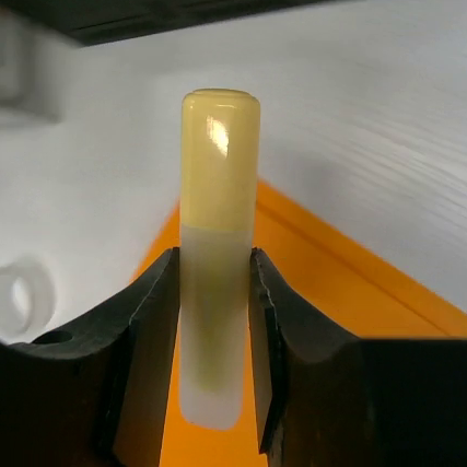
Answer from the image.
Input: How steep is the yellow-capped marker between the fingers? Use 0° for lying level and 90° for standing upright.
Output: 13°
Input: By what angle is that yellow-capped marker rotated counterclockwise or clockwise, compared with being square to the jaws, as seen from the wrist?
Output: 3° CW
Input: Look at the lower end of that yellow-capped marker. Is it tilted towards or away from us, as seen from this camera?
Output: Away
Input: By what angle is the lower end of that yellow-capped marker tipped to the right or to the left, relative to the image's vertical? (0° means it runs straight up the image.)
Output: 2° left
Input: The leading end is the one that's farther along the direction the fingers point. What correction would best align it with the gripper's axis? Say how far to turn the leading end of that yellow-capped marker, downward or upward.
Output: Turn it 55° down
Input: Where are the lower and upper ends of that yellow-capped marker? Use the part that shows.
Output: [209, 429] and [222, 89]
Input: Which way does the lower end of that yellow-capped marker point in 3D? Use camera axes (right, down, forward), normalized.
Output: (-0.05, 0.94, 0.33)
